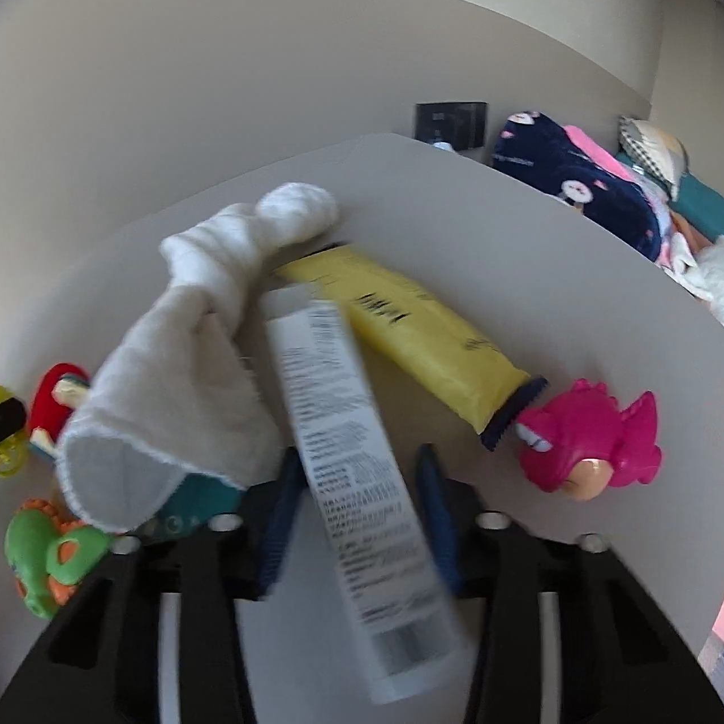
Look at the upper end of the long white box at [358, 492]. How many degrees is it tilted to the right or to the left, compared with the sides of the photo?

left by 19 deg

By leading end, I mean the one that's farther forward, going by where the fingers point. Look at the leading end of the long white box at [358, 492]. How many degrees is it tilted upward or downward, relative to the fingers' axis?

up by 42 deg

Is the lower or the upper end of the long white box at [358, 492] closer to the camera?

lower

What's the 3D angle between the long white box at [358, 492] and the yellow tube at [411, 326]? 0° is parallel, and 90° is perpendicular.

21 deg

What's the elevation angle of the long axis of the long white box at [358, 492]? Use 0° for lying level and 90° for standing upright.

2 deg

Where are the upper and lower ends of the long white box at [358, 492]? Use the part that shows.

[295, 285] and [430, 690]

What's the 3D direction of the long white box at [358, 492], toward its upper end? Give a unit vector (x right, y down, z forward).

[-0.31, -0.78, 0.54]

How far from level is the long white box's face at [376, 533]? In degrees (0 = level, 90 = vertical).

3 deg

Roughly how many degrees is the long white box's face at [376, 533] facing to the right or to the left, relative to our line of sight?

0 deg

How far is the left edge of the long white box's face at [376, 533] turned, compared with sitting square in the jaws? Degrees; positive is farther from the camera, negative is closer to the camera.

3

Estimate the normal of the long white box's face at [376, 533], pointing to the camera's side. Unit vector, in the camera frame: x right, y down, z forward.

[-0.05, -0.57, -0.82]

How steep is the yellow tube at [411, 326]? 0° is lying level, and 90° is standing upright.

2 deg

